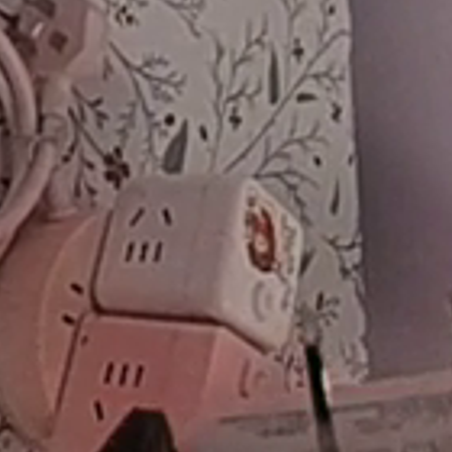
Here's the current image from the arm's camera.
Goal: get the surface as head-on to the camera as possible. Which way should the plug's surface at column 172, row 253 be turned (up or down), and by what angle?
turn it 26 degrees down
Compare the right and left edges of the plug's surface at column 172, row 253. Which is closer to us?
right
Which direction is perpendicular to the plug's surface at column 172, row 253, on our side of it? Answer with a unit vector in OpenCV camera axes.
(-0.46, -0.40, -0.79)
